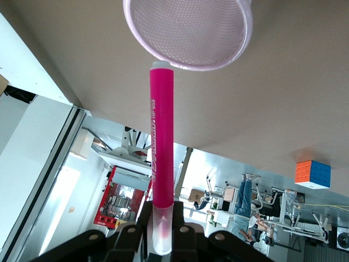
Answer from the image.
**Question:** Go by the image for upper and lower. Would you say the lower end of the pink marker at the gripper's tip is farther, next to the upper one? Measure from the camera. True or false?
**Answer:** true

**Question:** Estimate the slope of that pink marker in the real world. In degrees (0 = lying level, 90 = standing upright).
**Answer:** 60 degrees

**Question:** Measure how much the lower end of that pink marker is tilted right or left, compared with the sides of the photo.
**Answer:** 1 degree right

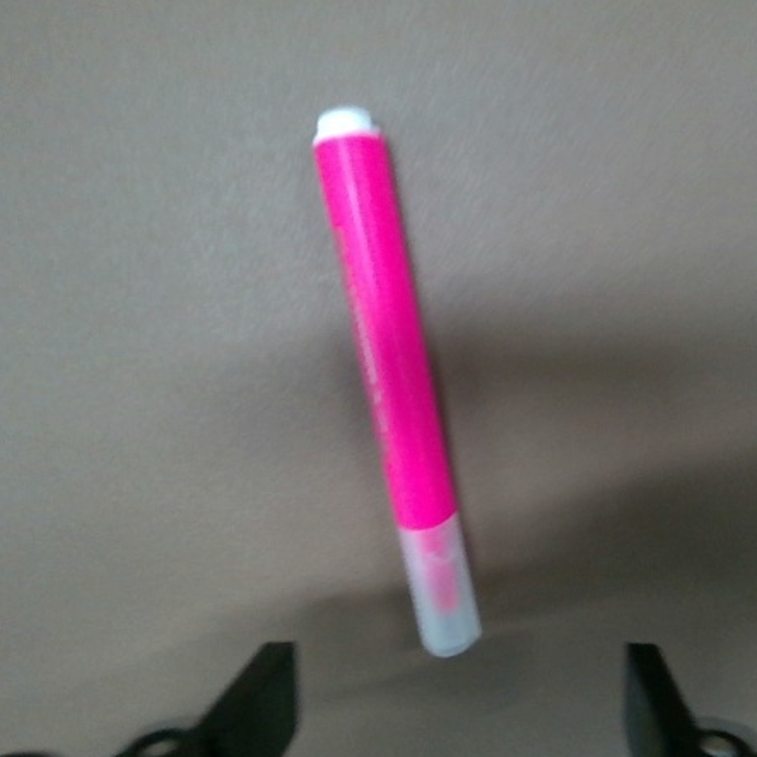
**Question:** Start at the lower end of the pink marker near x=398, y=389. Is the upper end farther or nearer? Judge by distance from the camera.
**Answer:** nearer

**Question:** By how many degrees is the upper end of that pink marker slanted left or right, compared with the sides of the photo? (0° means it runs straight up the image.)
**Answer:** 12 degrees left

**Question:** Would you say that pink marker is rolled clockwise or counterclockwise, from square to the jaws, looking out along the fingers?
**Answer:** counterclockwise

